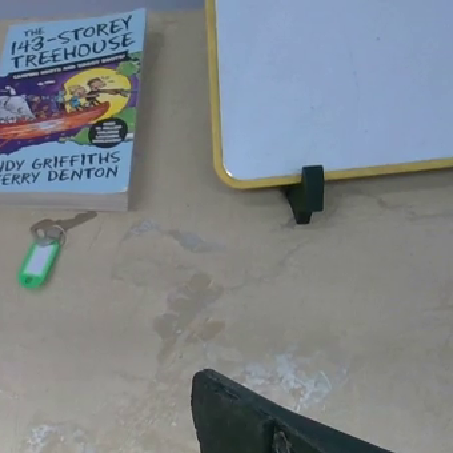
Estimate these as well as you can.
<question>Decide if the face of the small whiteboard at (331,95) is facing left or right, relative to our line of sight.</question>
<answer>right</answer>
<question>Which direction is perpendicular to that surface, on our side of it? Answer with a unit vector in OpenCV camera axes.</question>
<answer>(0.21, -0.01, -0.98)</answer>
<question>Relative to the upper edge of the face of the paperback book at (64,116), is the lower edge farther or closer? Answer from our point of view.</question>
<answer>closer</answer>
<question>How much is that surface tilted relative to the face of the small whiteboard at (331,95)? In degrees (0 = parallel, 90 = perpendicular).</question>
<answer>34°</answer>
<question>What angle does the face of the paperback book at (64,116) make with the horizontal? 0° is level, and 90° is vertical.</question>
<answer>3°</answer>
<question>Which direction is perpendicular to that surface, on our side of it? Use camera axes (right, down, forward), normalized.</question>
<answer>(0.09, -0.56, -0.83)</answer>
